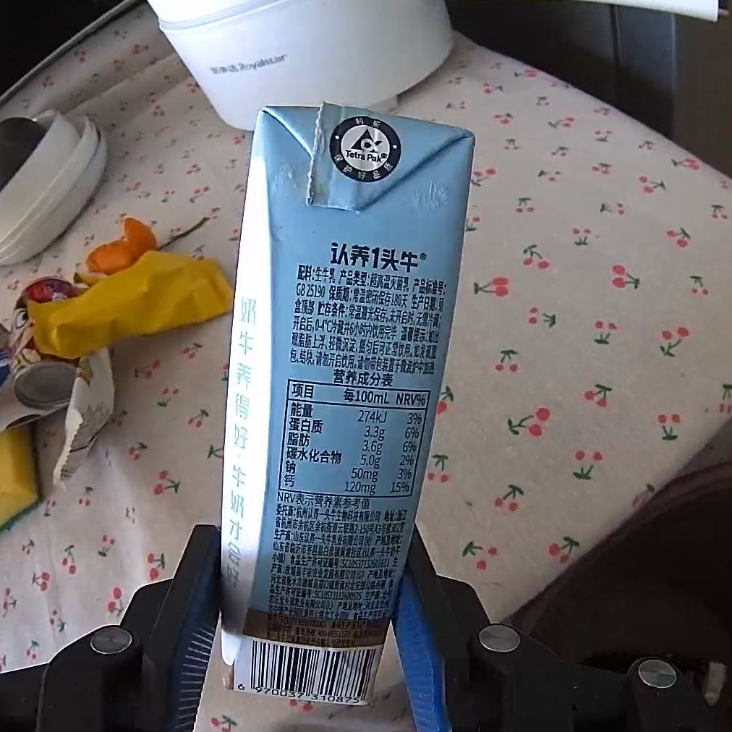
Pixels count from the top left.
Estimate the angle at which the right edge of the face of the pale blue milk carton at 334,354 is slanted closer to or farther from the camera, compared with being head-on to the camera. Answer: 3° farther
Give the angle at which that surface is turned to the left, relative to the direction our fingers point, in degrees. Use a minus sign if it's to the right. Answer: 1
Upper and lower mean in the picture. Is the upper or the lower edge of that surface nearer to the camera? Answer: upper
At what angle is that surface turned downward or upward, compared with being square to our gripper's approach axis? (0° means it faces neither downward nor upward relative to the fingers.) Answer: 0°
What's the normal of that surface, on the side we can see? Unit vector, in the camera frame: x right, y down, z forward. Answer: [0.10, 0.21, -0.97]
